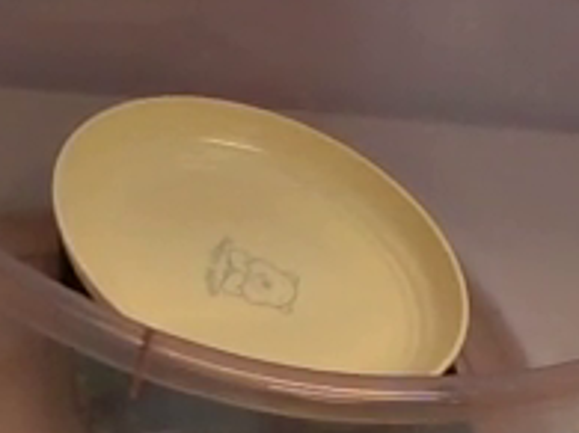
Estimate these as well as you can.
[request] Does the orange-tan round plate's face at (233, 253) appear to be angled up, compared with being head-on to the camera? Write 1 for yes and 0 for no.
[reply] 1
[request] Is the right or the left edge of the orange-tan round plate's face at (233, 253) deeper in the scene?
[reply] The right edge
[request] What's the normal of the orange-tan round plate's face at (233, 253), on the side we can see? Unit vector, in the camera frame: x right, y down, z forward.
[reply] x=0.43, y=-0.70, z=-0.57
